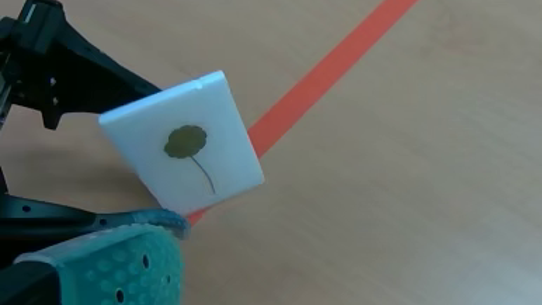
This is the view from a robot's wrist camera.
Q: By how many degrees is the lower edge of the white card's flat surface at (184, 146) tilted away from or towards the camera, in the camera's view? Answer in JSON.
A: {"direction": "away", "degrees": 43}
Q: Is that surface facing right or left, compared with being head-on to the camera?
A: right
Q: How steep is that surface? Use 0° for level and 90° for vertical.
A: 83 degrees
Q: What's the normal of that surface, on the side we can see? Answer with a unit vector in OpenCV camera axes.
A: x=0.20, y=0.68, z=-0.71
